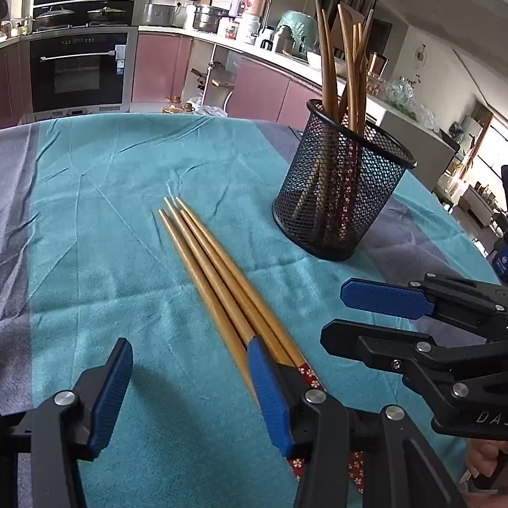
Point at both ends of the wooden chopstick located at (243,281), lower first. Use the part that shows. (304,367) and (178,197)
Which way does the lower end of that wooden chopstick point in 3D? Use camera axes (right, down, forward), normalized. [0.57, 0.69, -0.45]
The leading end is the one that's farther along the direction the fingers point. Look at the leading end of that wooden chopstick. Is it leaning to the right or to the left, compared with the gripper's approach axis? to the left
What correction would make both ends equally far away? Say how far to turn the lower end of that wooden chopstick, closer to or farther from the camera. turn it 28 degrees farther from the camera
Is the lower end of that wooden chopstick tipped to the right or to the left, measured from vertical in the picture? to the right
